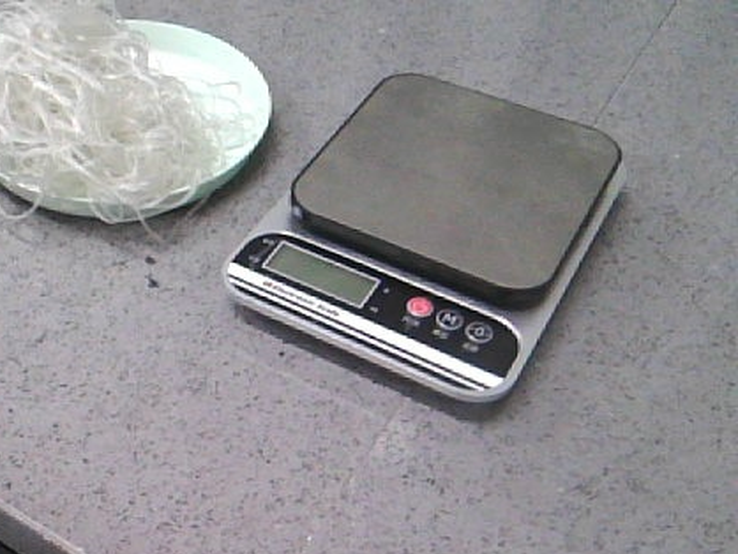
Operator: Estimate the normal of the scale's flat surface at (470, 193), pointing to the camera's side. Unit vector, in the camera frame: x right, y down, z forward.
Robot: x=0.15, y=-0.71, z=-0.69
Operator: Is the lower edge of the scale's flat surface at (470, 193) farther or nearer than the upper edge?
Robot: nearer
